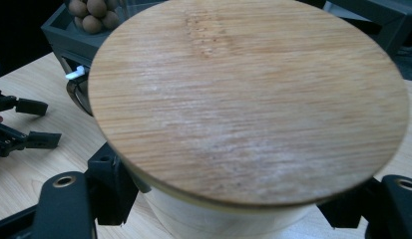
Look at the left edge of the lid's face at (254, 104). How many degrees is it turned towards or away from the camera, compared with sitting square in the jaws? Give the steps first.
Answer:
Normal (right, down, forward): [0.04, -0.56, -0.83]
Line between the fingertips: [1.00, 0.01, 0.03]
Result: 0 degrees
